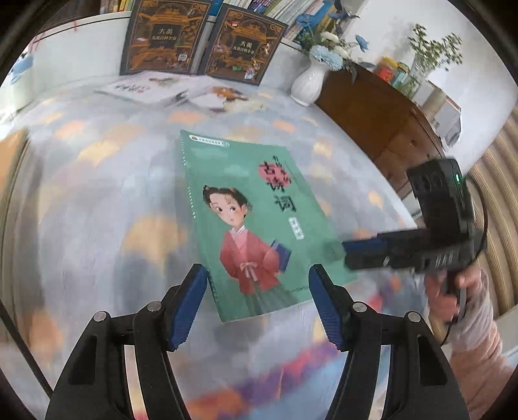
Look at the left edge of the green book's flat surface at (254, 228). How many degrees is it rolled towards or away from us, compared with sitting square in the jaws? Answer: 23 degrees towards
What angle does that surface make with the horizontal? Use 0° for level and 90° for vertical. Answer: 3 degrees
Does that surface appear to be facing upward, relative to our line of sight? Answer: yep
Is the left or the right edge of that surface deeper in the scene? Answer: right
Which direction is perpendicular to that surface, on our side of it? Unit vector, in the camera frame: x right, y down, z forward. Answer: (0.42, -0.59, -0.69)
